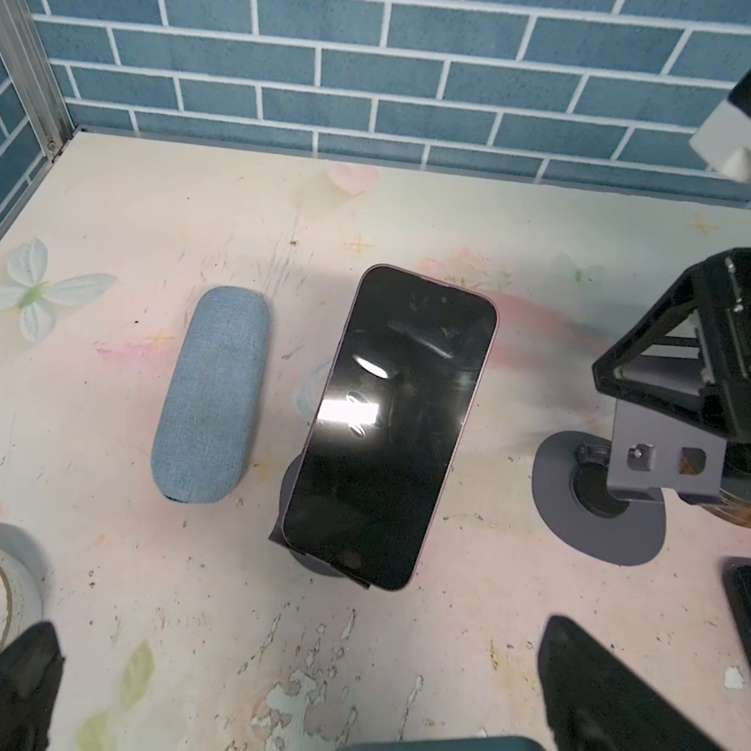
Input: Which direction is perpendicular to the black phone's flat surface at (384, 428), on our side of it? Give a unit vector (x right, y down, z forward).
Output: [-0.03, 0.00, -1.00]
